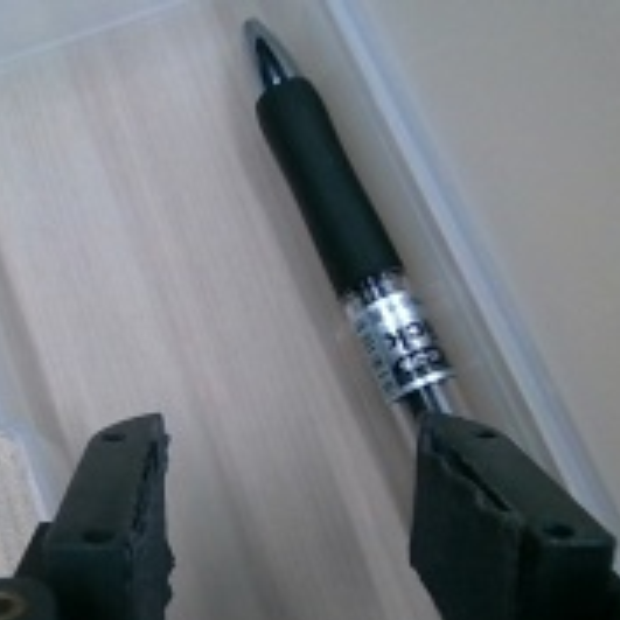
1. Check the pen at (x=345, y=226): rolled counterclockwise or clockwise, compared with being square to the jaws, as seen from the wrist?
counterclockwise
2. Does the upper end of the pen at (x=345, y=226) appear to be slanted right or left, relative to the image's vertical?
left
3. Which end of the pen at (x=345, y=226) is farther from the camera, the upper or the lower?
upper
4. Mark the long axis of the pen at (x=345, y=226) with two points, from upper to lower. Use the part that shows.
(x=249, y=21) and (x=434, y=416)
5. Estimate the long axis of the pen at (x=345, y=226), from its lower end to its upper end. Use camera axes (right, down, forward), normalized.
x=-0.39, y=-0.87, z=0.30
